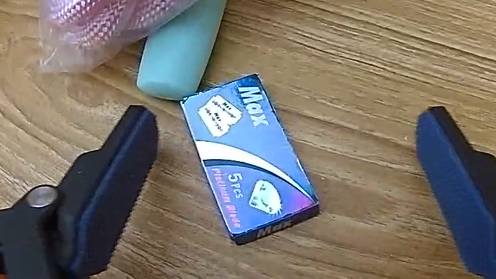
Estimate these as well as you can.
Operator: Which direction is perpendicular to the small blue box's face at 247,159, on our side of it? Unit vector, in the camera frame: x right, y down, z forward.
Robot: [-0.07, -0.39, -0.92]
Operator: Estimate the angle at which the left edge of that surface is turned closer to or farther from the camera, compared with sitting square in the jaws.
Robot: 0°
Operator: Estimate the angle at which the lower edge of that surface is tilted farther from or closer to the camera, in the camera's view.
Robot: closer to the camera by 20°
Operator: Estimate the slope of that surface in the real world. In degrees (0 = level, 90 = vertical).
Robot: 1°
